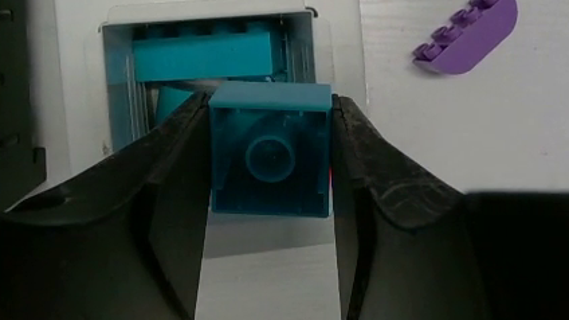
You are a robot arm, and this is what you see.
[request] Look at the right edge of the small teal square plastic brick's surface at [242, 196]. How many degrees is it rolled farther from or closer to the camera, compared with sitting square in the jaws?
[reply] 1° closer
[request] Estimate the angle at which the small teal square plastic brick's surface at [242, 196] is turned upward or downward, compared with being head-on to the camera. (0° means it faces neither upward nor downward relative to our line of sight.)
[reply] 28° down
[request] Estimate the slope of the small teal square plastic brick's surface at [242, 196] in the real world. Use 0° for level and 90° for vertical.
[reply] 14°
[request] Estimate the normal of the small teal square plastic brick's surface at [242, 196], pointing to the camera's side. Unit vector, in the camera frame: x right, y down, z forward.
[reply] x=-0.04, y=0.41, z=-0.91
